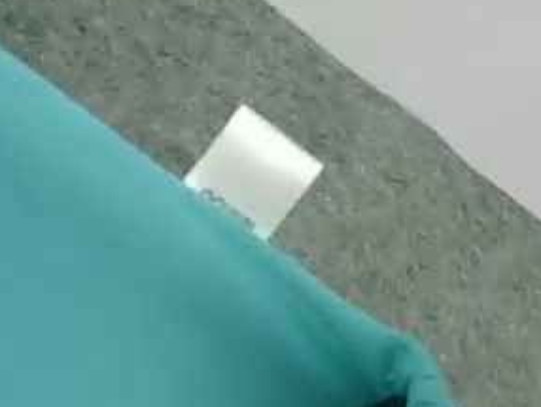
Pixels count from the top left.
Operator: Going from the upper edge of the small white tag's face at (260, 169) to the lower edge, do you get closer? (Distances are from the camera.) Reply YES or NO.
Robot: YES
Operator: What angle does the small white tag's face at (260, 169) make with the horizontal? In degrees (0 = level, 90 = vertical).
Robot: 1 deg
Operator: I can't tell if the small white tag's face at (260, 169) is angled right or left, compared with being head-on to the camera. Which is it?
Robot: Right
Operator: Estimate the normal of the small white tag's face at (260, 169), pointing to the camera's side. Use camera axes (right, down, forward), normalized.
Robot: (0.44, -0.45, -0.78)
